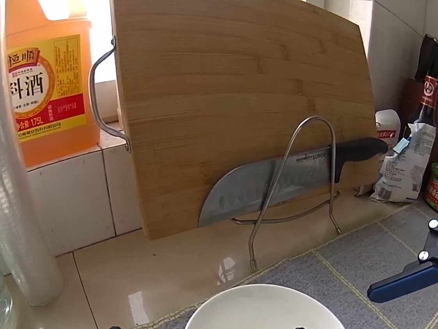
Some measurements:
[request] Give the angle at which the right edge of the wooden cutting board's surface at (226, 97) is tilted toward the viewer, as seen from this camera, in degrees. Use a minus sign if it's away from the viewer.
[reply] -33
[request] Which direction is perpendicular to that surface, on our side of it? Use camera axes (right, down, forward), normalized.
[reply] [0.51, -0.02, -0.86]
